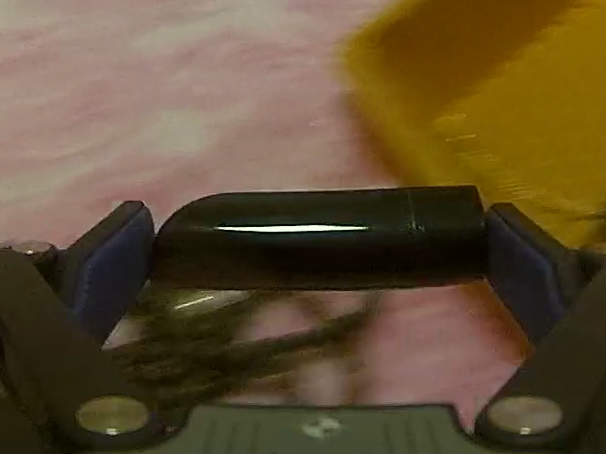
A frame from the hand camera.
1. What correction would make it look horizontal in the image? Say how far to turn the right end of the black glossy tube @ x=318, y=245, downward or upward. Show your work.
Ends: right x=488, y=234; left x=147, y=248
Result: turn it down by 2 deg
